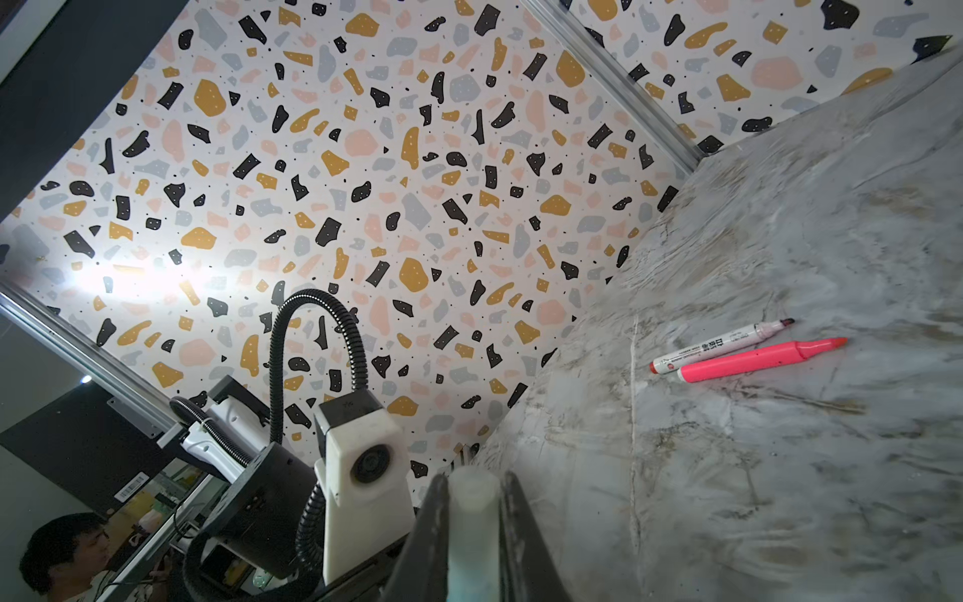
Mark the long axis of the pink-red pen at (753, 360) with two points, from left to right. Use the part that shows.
(679, 377) and (847, 339)
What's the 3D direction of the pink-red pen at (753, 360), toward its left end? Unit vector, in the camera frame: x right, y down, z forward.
(-0.49, 0.37, 0.79)
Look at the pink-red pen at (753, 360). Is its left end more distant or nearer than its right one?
More distant
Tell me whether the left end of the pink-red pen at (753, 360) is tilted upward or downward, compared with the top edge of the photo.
Downward
